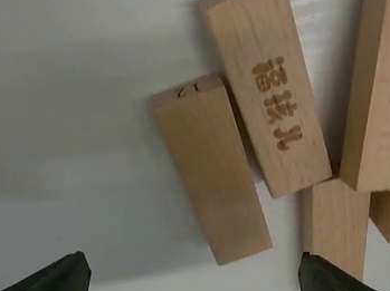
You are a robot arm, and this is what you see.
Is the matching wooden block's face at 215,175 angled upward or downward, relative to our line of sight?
down
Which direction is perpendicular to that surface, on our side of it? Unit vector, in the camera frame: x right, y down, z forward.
[0.12, 0.45, -0.88]
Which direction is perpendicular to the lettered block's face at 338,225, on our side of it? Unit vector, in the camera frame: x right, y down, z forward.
[0.10, 0.47, -0.88]
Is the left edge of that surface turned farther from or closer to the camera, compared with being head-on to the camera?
closer
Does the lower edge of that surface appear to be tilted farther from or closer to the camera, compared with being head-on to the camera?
farther
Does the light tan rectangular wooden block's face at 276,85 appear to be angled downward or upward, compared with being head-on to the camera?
down
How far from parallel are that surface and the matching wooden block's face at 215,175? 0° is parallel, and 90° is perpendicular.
0°
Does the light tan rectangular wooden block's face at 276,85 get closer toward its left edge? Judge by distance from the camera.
yes
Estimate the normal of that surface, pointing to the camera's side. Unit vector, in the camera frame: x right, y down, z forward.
[0.13, 0.46, -0.88]
